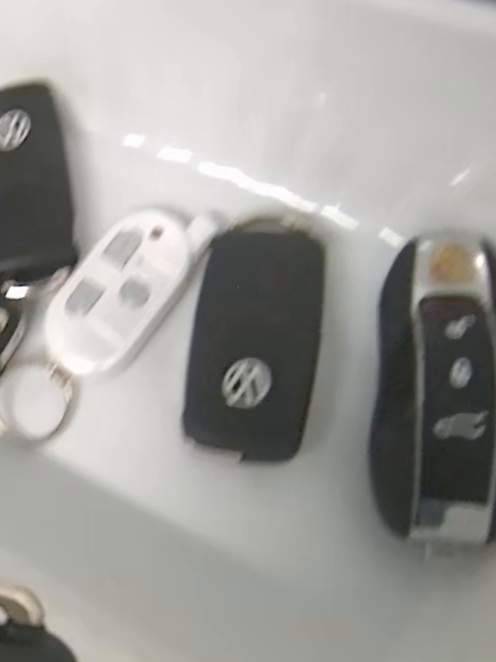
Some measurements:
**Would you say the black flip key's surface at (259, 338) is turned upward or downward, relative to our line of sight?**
up

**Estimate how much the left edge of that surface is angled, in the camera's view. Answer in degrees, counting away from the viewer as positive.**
-8

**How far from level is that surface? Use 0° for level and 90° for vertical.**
1 degree

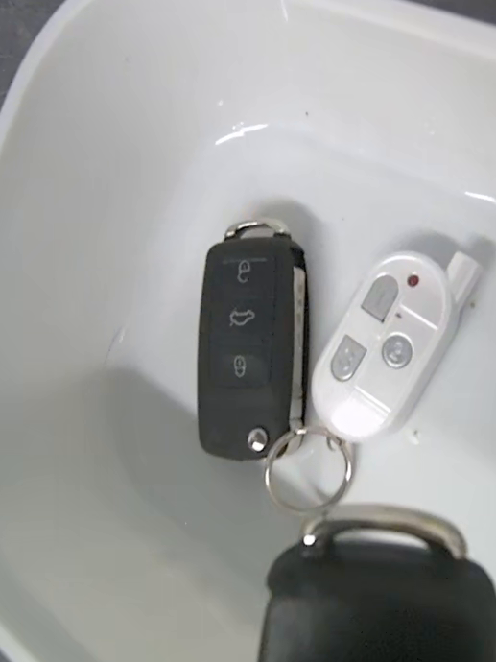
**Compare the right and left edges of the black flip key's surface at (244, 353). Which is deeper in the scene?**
left

